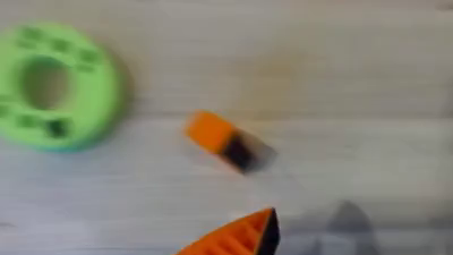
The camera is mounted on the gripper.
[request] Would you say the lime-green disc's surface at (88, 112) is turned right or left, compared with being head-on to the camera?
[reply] left
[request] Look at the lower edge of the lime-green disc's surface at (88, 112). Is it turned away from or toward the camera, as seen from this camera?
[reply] toward
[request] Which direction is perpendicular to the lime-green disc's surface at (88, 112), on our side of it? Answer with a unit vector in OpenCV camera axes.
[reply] (-0.18, -0.21, -0.96)
